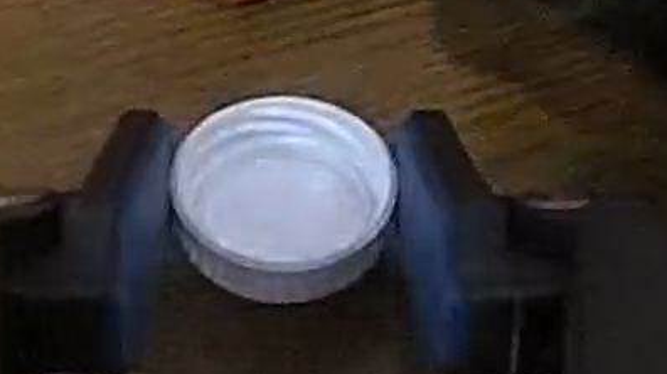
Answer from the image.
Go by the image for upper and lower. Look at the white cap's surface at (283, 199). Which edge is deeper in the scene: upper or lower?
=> Upper.
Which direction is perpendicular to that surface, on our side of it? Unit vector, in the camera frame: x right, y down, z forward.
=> (0.02, -0.49, -0.87)
